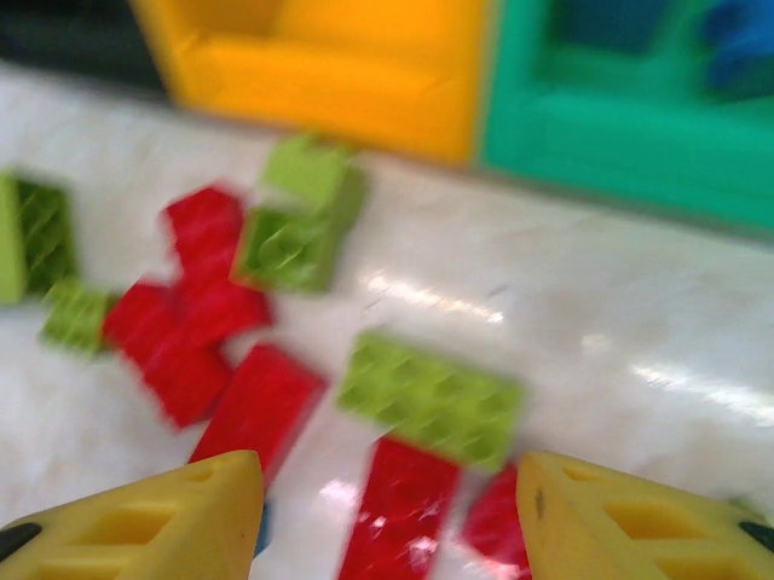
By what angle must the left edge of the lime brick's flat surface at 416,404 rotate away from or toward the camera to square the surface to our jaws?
turn it 16 deg toward the camera
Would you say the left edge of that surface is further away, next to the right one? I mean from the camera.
yes
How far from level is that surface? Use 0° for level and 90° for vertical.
4 deg
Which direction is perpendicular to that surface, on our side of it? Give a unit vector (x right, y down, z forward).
x=-0.27, y=-0.13, z=-0.95
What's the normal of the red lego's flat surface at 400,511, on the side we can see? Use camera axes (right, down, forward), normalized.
x=-0.30, y=-0.10, z=-0.95
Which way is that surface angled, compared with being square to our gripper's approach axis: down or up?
up
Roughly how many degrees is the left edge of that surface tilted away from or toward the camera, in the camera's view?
17 deg away
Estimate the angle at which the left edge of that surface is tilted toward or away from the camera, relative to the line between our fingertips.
18 deg away
